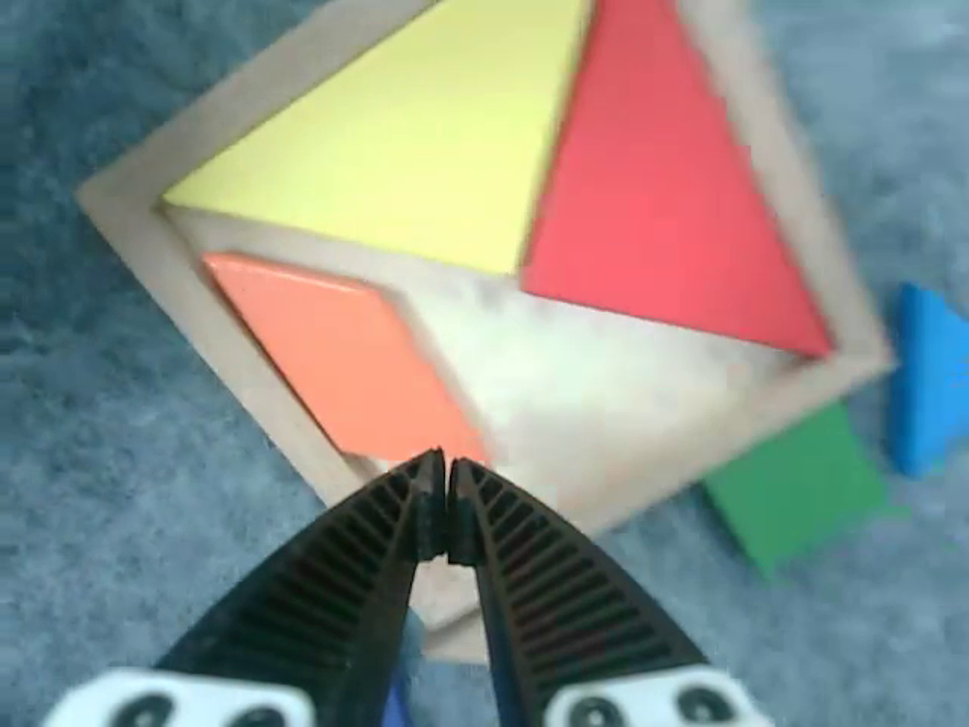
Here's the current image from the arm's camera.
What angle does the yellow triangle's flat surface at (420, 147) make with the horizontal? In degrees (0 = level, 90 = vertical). 1°
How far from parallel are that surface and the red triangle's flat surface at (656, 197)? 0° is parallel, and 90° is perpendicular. 1°
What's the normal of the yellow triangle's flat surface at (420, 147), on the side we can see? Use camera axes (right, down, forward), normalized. (0.04, 0.31, -0.95)
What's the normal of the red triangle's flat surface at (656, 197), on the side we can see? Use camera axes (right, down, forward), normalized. (0.06, 0.30, -0.95)
